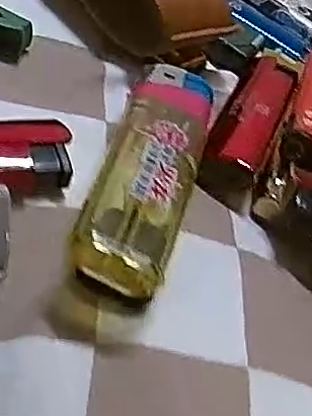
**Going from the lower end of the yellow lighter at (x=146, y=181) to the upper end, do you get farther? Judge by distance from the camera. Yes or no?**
Yes

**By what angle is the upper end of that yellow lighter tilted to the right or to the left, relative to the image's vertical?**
To the right by 19 degrees

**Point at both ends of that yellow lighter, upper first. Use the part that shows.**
(x=181, y=68) and (x=103, y=292)

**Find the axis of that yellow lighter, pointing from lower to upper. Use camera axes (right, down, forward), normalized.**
x=0.25, y=-0.65, z=0.72

